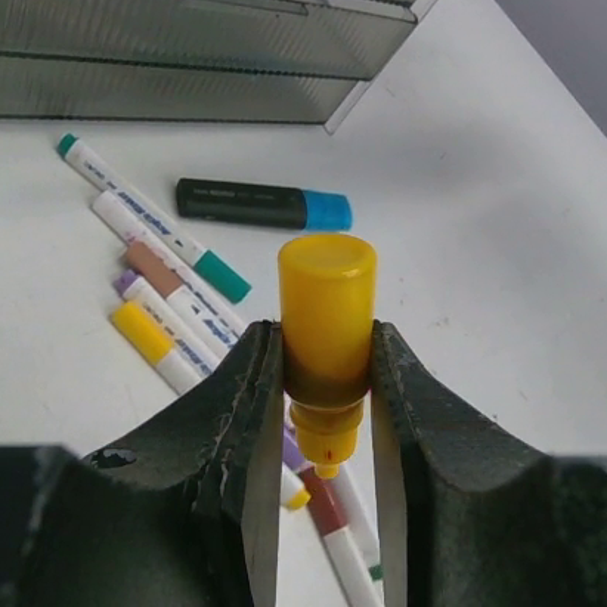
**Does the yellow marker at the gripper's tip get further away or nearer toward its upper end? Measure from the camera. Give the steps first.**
Ends: upper (x=327, y=233); lower (x=327, y=477)
Axis, lower to upper (right, down, forward): (-0.02, -0.83, -0.56)
Result: nearer

